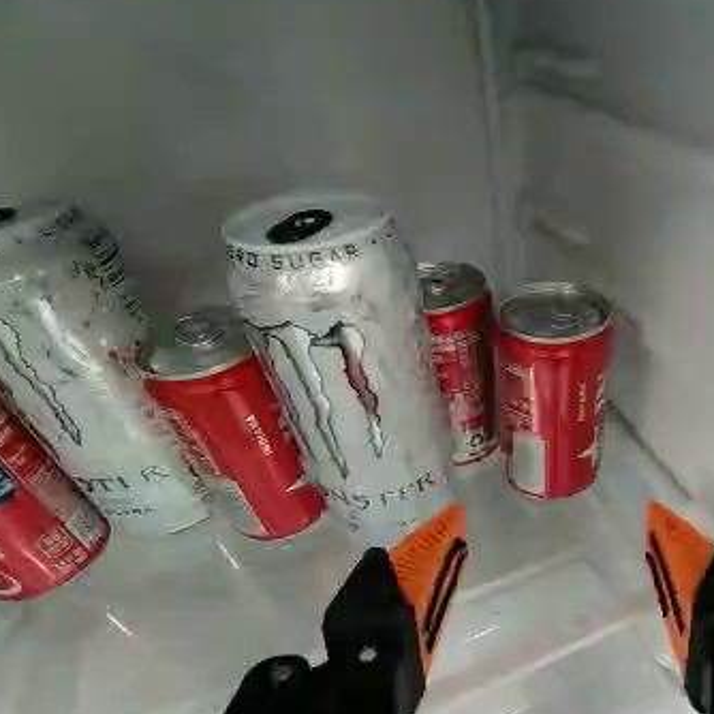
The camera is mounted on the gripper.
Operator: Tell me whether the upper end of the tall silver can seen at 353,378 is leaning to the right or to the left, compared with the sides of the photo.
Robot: To the left.
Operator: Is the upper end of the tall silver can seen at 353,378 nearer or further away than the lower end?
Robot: Nearer.
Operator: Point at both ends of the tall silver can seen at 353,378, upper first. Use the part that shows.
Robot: 292,192 and 406,541
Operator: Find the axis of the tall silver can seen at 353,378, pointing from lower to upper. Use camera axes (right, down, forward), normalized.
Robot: [-0.23, -0.87, -0.44]
